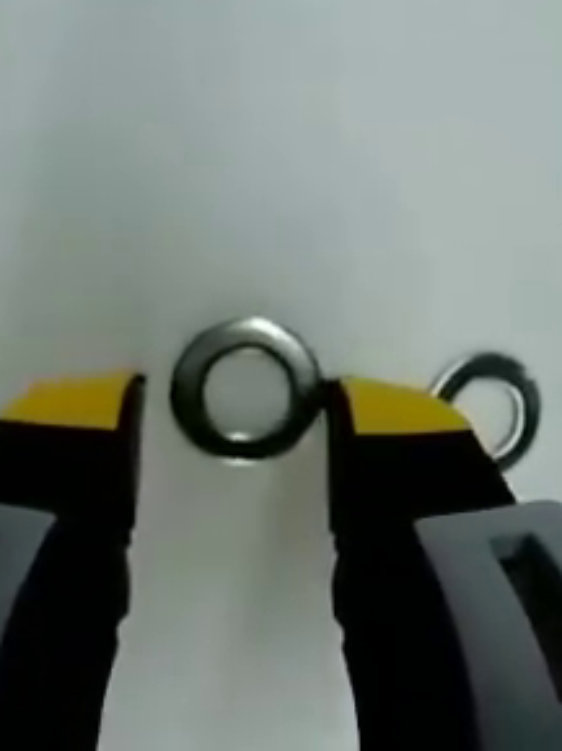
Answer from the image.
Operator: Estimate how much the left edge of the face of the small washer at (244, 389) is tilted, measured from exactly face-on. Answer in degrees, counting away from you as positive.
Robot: -3
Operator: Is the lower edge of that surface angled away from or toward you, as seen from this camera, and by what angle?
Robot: 6° away
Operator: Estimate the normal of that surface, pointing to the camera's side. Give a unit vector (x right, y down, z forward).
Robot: (0.11, 0.08, -0.99)
